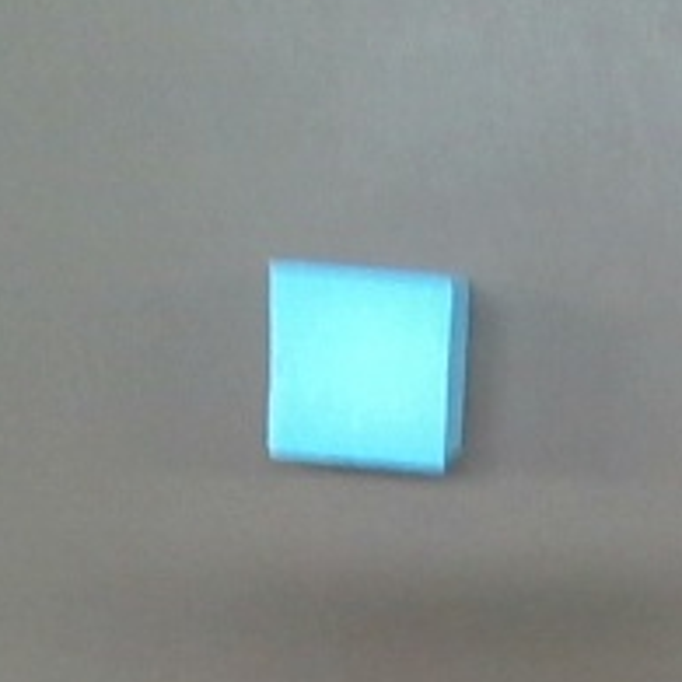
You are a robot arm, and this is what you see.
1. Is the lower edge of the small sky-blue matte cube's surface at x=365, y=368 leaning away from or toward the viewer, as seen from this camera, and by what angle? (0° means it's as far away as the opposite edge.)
Away by 2°
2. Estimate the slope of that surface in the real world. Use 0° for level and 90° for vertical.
3°
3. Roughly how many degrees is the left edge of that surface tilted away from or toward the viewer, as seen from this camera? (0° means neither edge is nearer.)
Away by 8°
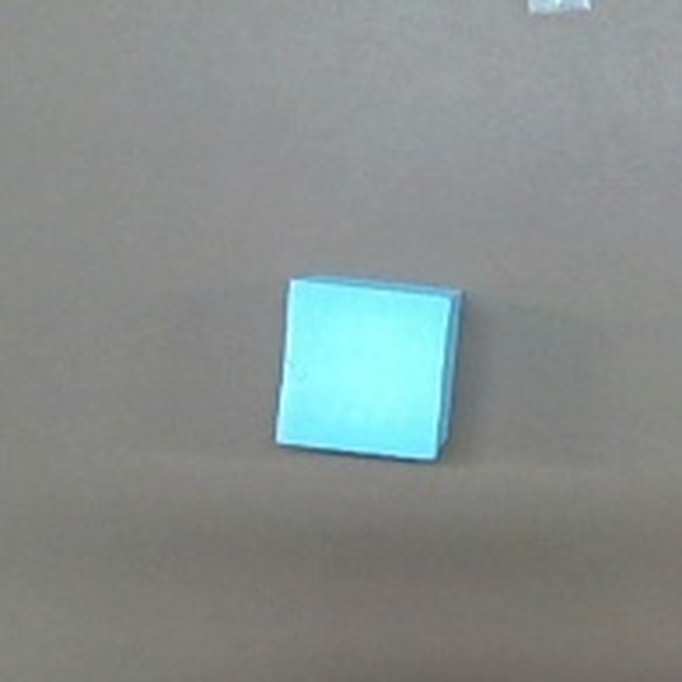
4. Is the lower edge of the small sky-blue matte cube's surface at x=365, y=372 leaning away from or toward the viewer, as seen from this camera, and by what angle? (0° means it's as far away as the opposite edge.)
Away by 4°
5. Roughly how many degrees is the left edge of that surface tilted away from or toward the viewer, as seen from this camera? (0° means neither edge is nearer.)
Away by 6°
